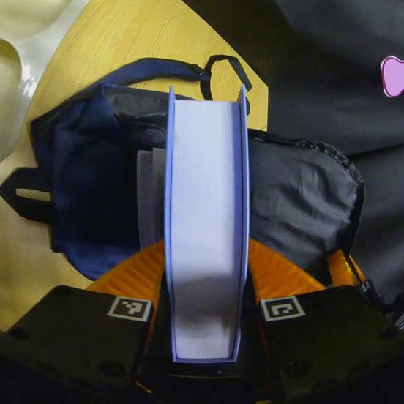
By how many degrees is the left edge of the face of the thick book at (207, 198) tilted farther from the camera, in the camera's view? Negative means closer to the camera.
-2
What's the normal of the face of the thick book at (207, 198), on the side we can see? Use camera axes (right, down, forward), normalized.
[0.00, 0.12, -0.99]
